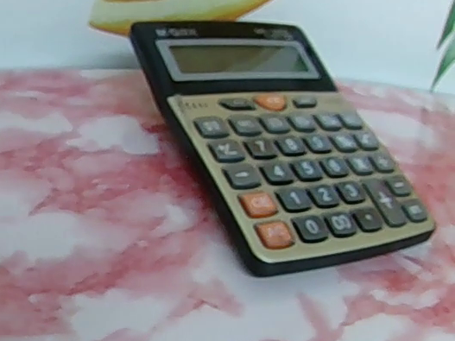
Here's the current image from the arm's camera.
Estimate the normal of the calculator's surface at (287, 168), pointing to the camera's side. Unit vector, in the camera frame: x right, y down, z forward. (0.27, -0.73, -0.63)
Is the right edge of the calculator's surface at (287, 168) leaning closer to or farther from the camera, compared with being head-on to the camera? Farther from the camera.
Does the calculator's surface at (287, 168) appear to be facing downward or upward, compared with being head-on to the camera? Upward.
